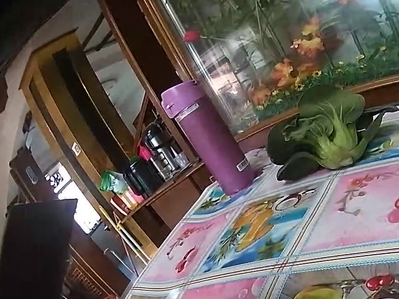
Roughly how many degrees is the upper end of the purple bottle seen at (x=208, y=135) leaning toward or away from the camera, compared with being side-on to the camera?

toward by 1°

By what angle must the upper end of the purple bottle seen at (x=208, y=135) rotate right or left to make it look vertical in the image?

turn it right by 34°

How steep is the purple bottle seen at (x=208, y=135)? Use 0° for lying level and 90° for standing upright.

88°

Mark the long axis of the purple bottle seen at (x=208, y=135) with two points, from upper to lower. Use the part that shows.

(x=174, y=84) and (x=245, y=188)

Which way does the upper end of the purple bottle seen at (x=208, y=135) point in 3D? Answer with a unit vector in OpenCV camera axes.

x=-0.60, y=-0.80, z=-0.04

